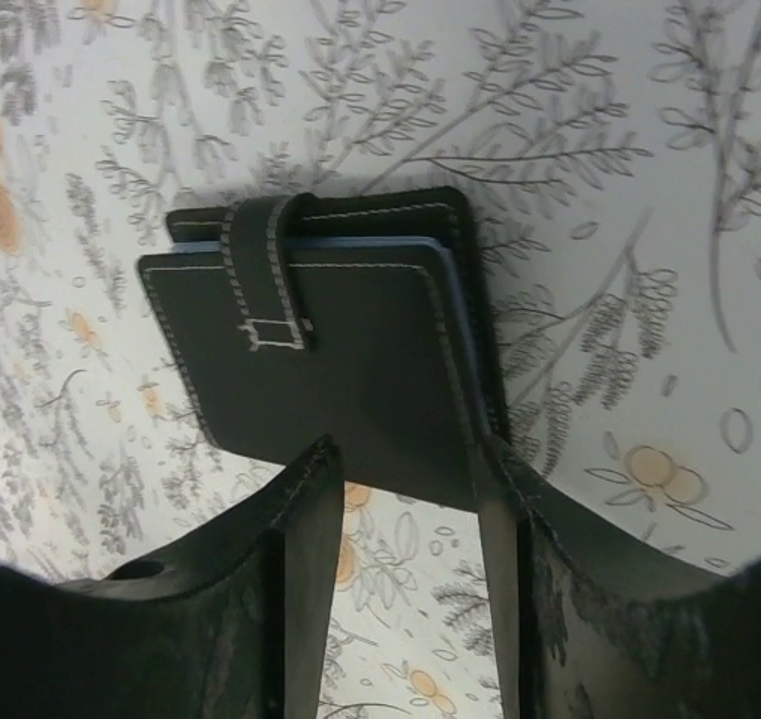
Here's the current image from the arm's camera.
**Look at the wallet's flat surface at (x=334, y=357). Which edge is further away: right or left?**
Left.

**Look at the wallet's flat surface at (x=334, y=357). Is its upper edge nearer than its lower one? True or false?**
True.

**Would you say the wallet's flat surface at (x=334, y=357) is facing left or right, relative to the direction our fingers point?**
Left.

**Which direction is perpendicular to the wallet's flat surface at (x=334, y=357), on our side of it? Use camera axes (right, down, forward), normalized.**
[-0.54, 0.50, -0.68]

